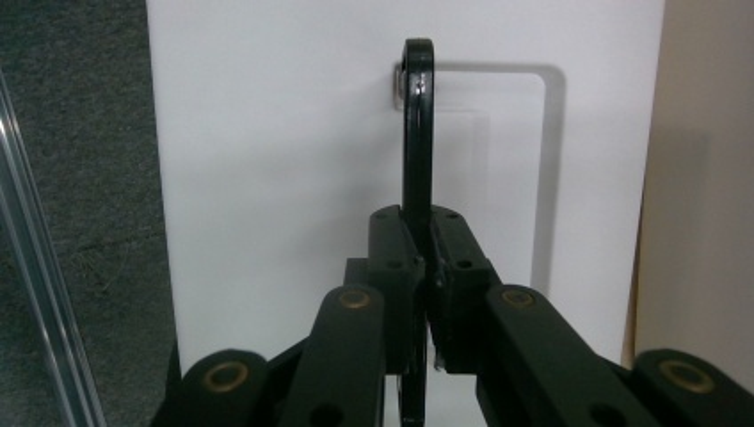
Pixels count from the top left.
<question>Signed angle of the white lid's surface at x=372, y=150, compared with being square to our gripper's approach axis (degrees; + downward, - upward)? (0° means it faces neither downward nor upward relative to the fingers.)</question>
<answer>-7</answer>
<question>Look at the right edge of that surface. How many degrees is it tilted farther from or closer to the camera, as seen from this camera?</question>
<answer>2 degrees farther</answer>
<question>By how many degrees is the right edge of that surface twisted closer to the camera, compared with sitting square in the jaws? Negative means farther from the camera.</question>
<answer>-3</answer>
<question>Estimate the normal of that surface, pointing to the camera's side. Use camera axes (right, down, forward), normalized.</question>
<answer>x=0.05, y=0.20, z=-0.98</answer>
